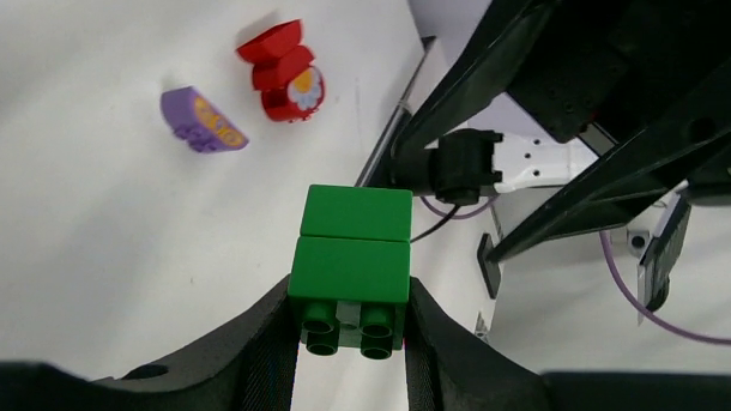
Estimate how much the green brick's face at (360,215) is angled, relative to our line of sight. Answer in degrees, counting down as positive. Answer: -38
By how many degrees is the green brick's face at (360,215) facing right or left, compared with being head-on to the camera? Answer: 0°
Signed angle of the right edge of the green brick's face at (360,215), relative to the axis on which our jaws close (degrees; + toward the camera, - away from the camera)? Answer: -1
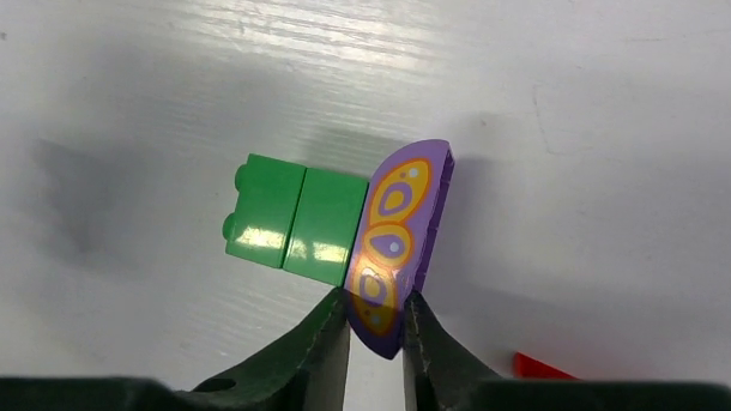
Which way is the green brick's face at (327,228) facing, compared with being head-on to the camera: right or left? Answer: Left
